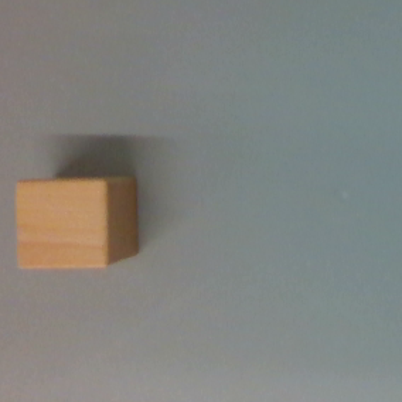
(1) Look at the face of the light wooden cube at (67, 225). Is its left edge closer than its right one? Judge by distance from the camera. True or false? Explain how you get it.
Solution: Normal (right, down, forward): [-0.28, 0.07, -0.96]
Result: false
